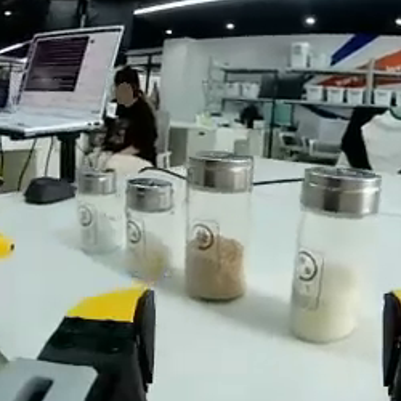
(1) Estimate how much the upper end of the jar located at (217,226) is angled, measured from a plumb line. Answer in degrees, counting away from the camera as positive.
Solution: 2
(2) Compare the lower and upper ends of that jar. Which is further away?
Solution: Lower
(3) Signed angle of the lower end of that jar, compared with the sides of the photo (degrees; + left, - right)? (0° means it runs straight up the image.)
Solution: 3
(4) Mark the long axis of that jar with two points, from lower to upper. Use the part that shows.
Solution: (214,299) and (221,152)
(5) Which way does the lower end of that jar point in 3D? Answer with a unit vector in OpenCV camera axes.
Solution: (-0.05, 0.98, 0.21)
